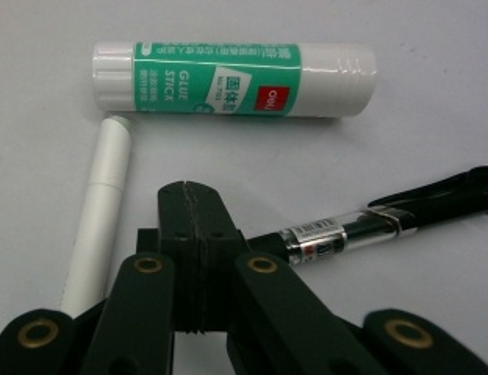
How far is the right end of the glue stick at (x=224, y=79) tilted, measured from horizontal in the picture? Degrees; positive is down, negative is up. 2
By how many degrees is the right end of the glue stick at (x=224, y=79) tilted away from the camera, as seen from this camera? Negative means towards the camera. 9
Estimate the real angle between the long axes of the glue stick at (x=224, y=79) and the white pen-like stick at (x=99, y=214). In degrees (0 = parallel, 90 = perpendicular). 85°
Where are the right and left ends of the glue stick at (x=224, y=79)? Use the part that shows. (x=374, y=84) and (x=93, y=76)
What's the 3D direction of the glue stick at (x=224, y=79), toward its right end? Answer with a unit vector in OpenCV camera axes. x=0.98, y=0.04, z=0.20
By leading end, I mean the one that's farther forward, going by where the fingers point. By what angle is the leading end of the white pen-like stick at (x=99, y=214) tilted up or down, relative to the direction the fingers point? up by 52°
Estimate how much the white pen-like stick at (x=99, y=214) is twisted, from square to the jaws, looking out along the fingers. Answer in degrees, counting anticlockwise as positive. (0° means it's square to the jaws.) -11
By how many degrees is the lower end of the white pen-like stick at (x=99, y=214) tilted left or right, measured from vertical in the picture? left by 12°
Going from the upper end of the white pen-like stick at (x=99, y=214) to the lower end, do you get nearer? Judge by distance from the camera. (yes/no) yes
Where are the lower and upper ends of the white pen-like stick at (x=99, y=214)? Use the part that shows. (x=77, y=317) and (x=120, y=117)
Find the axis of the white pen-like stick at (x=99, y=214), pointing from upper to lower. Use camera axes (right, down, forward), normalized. x=-0.06, y=0.93, z=-0.37
